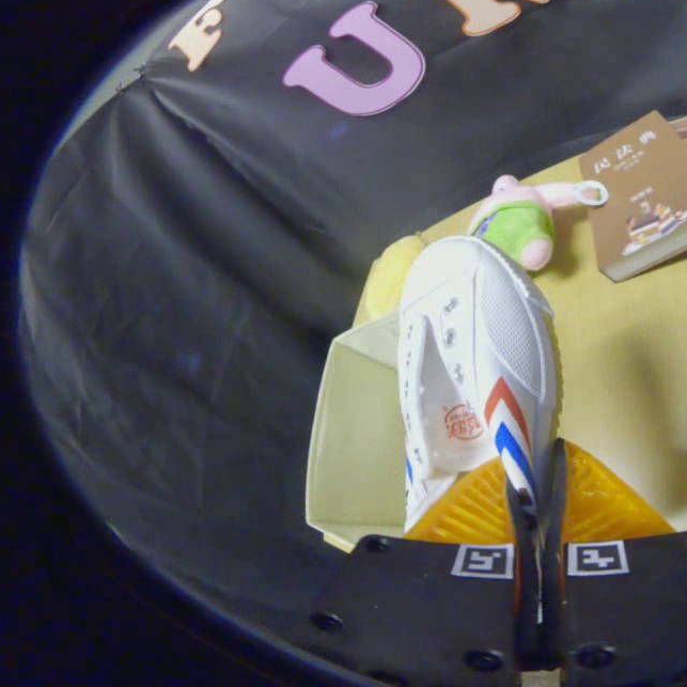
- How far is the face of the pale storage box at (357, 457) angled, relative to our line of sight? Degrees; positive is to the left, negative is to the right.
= -32
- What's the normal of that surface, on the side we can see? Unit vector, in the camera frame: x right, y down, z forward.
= (0.52, -0.27, -0.81)
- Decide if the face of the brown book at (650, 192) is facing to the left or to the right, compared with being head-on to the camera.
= left
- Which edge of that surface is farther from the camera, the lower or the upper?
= upper
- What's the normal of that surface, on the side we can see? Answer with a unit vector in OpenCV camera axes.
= (-0.93, -0.32, -0.18)
